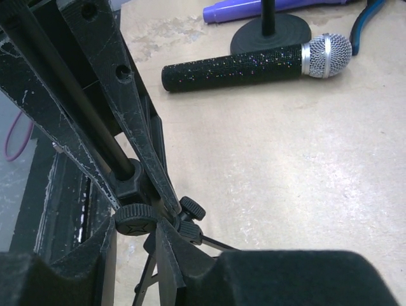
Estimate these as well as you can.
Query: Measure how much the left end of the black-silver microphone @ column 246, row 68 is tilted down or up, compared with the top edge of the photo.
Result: 8 deg down
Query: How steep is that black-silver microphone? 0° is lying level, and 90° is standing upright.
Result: 3 deg
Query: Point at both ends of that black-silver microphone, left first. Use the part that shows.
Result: column 162, row 80 and column 351, row 53
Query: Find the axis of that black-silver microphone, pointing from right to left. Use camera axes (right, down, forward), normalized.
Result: (-0.96, 0.01, 0.26)
